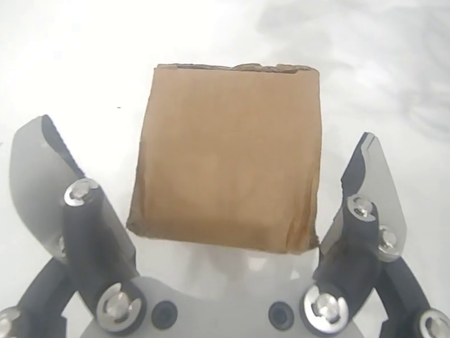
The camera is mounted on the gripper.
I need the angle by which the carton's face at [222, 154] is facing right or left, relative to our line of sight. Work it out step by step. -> Normal (right, down, forward): (-0.10, -0.20, -0.97)
Result: left by 6 degrees
